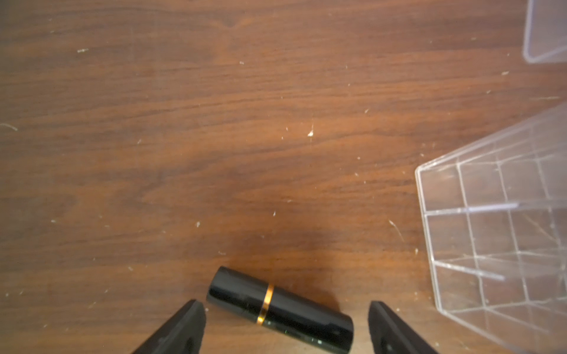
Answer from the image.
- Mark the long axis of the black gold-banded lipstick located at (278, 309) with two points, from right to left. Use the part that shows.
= (352, 341) and (212, 280)
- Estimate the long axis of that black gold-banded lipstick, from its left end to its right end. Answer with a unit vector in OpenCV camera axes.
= x=0.93, y=0.37, z=-0.04
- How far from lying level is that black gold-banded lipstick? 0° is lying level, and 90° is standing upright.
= 0 degrees
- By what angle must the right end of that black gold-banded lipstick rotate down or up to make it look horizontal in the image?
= turn it up by 23 degrees
